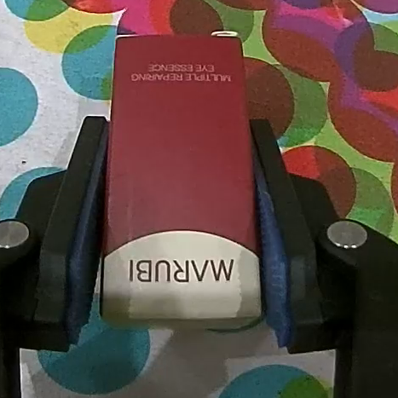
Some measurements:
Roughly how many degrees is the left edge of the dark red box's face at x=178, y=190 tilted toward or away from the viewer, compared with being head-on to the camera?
toward by 1°
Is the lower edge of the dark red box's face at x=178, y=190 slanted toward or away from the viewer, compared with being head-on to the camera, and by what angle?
toward by 18°
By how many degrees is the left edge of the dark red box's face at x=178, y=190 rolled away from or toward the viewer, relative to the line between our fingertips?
0°
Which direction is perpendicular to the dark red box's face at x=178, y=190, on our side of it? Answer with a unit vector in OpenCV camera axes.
x=0.05, y=-0.29, z=-0.96
